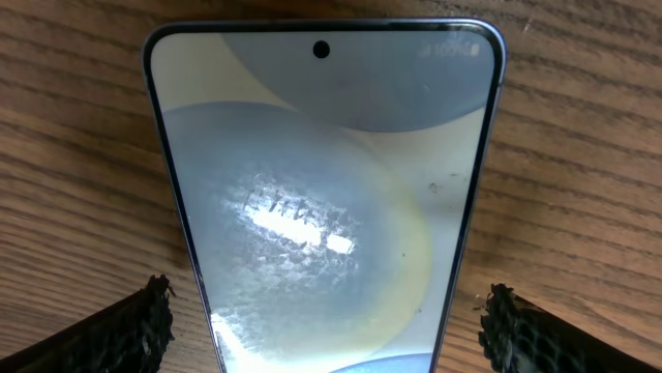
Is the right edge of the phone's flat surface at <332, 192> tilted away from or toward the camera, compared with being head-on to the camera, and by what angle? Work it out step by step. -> Normal (right, down, forward): (-0.01, 0.47, -0.88)
Result: 1 degree toward.
